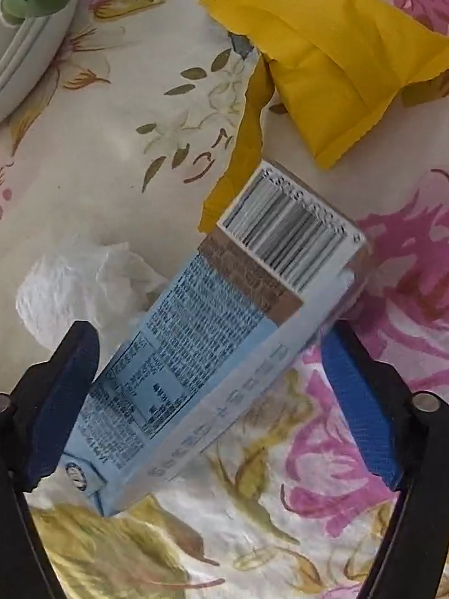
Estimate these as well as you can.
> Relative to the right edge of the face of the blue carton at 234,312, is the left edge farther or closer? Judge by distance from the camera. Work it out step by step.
Normal (right, down, forward): (-0.40, -0.05, -0.91)
Result: Farther
